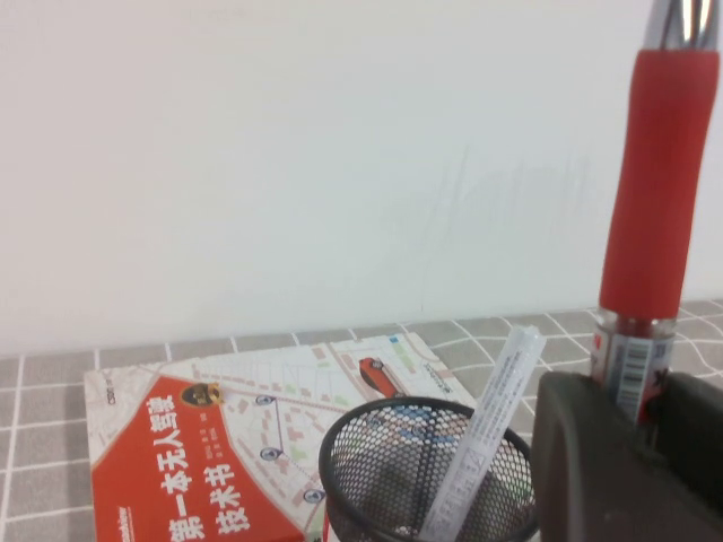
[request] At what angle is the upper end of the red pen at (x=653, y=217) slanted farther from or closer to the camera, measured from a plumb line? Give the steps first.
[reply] Ends: upper (x=688, y=0); lower (x=620, y=419)
Axis, lower to upper (right, down, forward): [0.04, -0.96, -0.28]
Up: [0.11, -0.91, -0.41]
Result: 5 degrees farther from the camera
